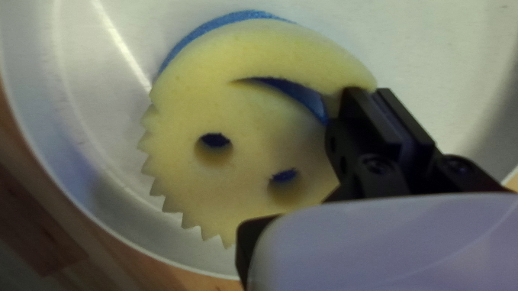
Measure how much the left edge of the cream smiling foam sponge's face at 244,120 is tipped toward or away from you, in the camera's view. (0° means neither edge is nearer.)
2° toward
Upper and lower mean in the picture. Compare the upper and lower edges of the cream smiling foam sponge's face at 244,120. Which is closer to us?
upper
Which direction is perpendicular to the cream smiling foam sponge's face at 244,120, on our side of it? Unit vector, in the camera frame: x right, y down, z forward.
(0.07, 0.52, -0.85)
